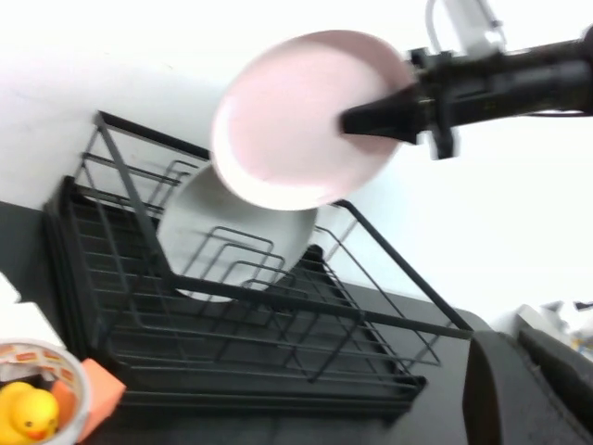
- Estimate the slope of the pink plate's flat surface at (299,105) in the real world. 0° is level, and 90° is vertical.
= 81°
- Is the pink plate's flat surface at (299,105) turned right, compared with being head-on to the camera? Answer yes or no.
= yes
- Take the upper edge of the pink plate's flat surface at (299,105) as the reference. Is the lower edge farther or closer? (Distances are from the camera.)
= farther
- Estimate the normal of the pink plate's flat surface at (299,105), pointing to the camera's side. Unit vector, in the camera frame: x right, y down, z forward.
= x=0.19, y=0.64, z=-0.74
